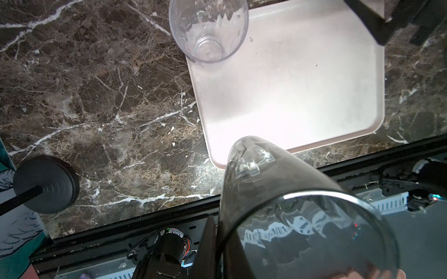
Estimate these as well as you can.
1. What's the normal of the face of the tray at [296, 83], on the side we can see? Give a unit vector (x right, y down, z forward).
x=0.09, y=0.21, z=-0.97
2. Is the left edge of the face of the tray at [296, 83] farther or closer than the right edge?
closer
